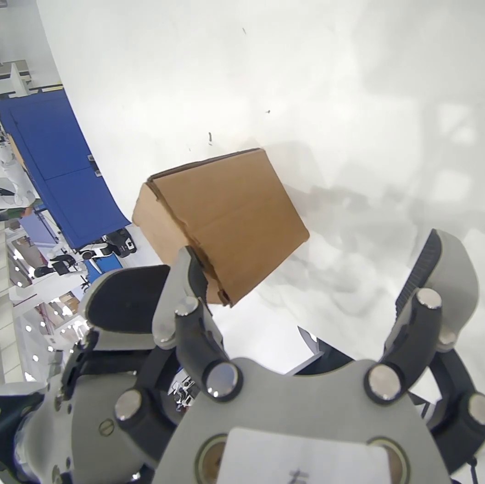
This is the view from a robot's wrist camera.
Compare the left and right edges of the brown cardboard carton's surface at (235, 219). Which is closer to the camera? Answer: Left.
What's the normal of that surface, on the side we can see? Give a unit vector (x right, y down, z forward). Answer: (0.48, -0.11, -0.87)
